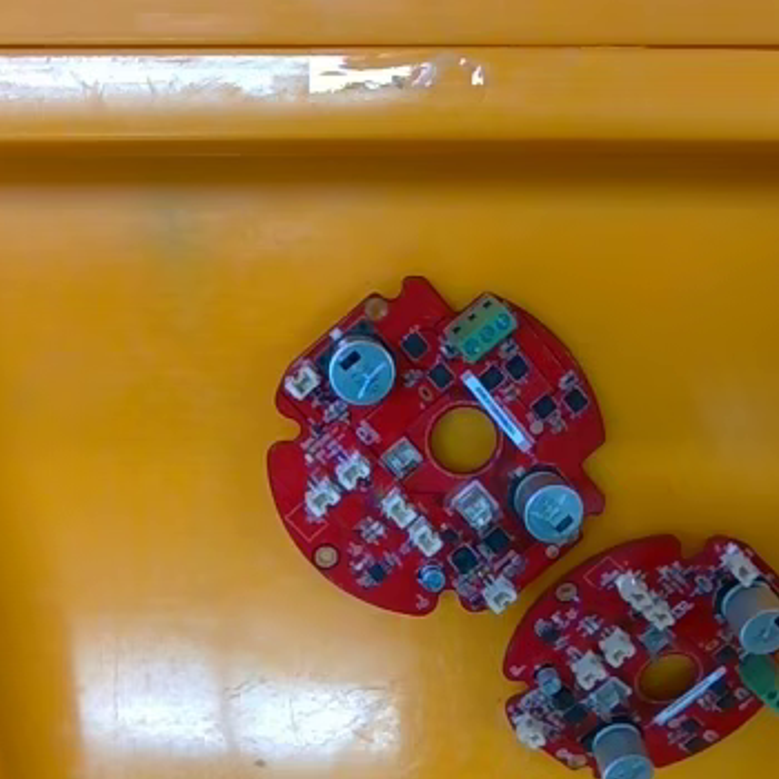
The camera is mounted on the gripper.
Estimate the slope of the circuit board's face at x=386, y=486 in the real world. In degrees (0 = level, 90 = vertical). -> 10 degrees
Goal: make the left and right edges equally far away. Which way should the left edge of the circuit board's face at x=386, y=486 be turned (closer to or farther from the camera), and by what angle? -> turn it 4 degrees farther from the camera
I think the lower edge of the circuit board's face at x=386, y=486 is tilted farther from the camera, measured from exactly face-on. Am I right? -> yes
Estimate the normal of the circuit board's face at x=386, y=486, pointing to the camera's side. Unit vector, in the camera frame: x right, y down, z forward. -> [0.07, 0.16, -0.98]
